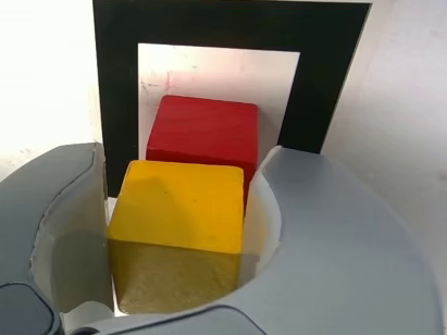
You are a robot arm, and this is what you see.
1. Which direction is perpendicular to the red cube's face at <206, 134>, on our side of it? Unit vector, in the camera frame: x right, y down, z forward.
x=0.13, y=-0.76, z=-0.63
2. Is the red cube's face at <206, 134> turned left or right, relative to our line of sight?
Right
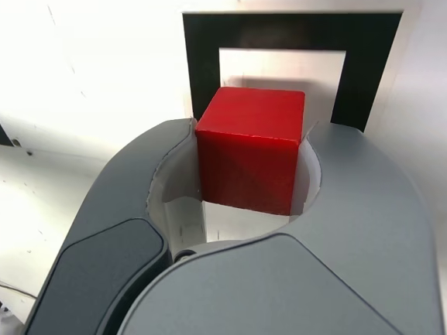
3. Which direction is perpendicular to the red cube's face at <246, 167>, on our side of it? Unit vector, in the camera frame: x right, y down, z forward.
x=-0.25, y=0.51, z=-0.82
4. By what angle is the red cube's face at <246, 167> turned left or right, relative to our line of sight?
Left by 12 degrees
